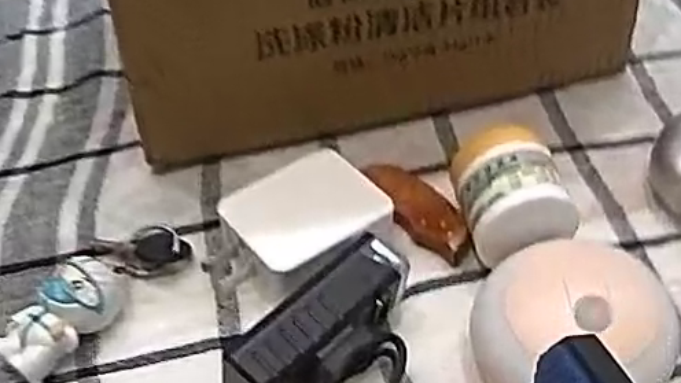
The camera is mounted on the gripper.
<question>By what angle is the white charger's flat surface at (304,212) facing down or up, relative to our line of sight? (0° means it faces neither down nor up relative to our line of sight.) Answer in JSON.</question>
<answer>{"direction": "up", "degrees": 44}</answer>
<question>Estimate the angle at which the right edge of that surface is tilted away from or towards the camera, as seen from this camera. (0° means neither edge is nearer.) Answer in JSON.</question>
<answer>{"direction": "towards", "degrees": 4}</answer>
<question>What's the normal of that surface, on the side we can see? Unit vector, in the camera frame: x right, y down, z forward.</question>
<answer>(-0.03, -0.72, -0.70)</answer>
